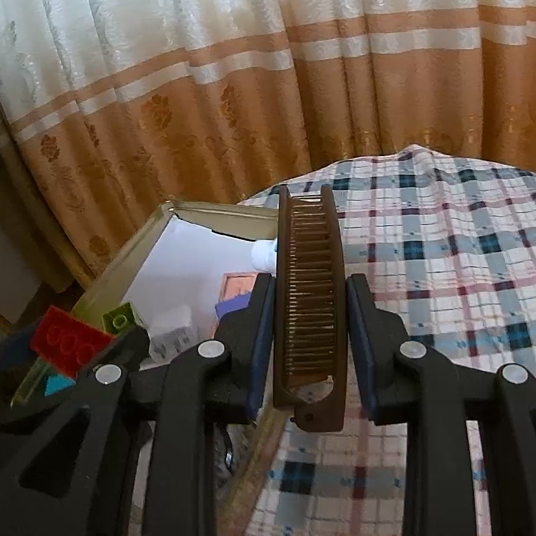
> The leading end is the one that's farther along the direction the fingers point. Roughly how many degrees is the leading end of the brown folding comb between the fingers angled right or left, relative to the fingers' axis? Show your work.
Ends: upper [307, 185]; lower [311, 433]
Axis, lower to upper (right, down, forward): (0.05, -0.89, 0.46)
Fingers: (0.10, -0.45, 0.88)
Result: 1° left.
